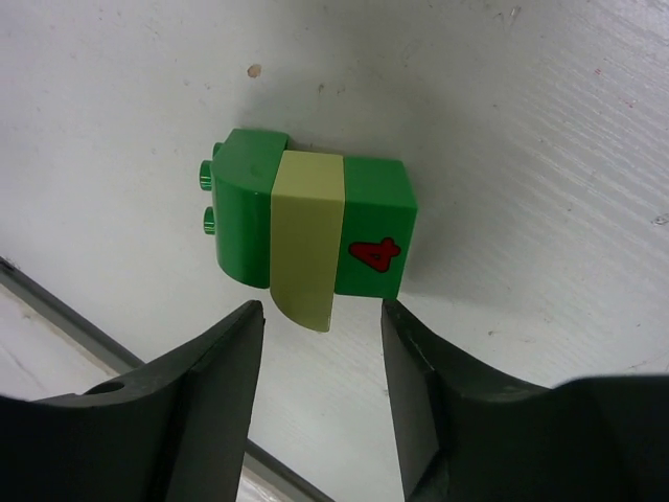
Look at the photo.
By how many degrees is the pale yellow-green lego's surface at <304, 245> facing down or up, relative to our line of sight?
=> 31° down
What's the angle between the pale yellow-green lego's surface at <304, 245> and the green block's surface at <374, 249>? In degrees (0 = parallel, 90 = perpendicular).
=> 2°
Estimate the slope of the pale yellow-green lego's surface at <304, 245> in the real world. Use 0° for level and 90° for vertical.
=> 20°
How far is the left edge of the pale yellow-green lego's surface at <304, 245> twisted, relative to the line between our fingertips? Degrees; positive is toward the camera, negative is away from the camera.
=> -2
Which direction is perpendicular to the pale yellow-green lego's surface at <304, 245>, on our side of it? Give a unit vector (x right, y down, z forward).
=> x=-0.03, y=0.52, z=-0.85
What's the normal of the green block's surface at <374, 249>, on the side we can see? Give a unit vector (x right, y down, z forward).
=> x=-0.02, y=0.54, z=-0.84
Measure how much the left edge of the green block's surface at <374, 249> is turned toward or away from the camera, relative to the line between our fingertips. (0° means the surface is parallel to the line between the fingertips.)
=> 1° away
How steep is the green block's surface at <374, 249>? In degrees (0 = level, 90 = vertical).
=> 21°
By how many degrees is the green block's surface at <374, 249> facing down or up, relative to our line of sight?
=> 33° down
